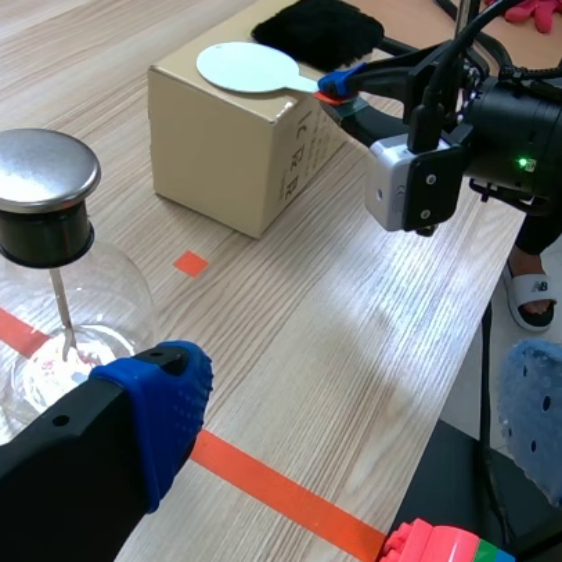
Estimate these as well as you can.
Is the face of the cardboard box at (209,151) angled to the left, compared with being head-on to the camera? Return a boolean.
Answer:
true
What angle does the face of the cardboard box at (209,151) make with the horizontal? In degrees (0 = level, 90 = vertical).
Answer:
89 deg
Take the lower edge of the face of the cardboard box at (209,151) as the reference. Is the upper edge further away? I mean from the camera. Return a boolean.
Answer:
false
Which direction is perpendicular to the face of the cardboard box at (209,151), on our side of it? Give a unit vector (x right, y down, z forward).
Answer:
x=-0.45, y=0.61, z=-0.65
